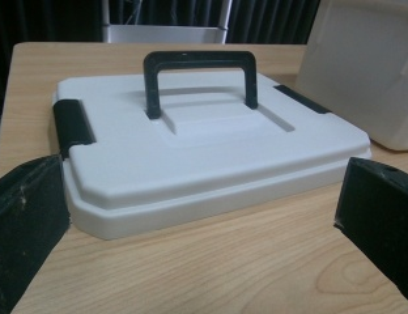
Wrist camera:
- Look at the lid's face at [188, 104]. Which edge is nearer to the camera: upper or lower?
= lower
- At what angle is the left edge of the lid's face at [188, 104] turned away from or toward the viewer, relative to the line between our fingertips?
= toward by 6 degrees
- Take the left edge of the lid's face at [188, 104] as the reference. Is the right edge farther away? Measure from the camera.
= yes
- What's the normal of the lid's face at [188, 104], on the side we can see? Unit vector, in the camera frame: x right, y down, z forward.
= [0.16, -0.81, -0.56]
